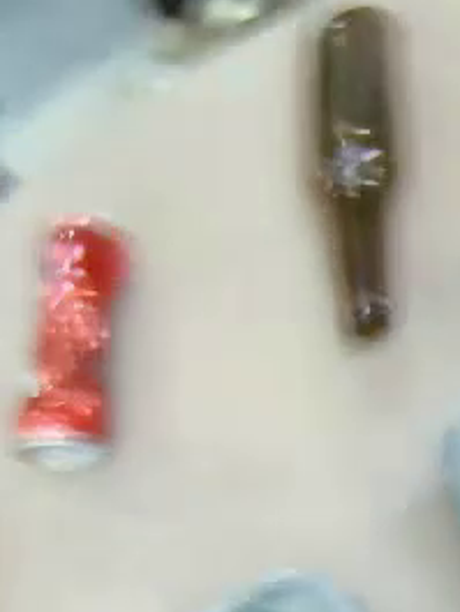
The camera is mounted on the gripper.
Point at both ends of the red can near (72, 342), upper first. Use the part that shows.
(94, 218) and (59, 467)
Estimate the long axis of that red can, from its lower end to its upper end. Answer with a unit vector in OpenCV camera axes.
[0.04, -0.87, 0.49]
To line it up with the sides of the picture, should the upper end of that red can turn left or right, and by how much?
turn it left by 8 degrees
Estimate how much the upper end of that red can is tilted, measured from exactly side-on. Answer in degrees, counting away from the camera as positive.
27
